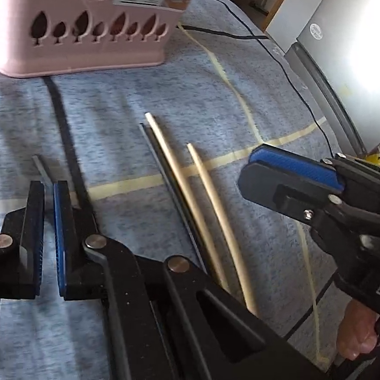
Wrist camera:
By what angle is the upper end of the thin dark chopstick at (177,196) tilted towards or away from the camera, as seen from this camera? 6° away from the camera.
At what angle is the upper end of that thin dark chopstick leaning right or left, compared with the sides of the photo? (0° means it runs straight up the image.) 24° left.
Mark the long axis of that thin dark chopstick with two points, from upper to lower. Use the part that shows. (140,122) and (207,271)
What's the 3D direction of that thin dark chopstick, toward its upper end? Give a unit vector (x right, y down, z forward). (-0.45, -0.89, 0.09)
